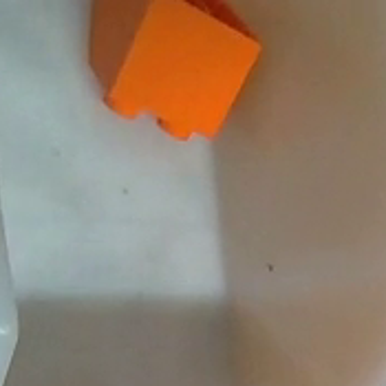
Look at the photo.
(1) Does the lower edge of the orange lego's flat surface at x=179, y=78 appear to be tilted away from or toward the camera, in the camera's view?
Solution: Away
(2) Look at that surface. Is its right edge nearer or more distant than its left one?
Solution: More distant
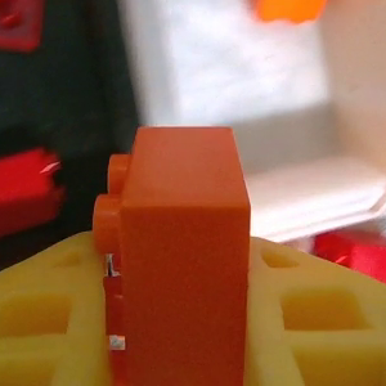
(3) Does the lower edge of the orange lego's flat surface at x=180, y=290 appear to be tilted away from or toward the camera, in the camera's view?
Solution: Away
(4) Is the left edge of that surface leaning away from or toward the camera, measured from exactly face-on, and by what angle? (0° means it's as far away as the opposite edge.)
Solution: Toward by 2 degrees
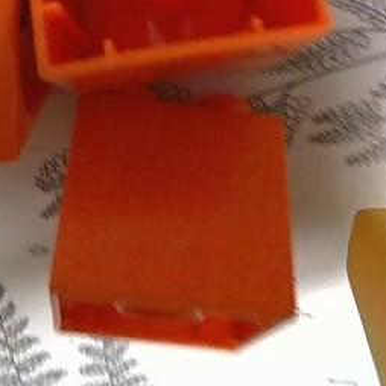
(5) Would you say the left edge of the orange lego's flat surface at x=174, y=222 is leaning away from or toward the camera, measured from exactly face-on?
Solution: Toward
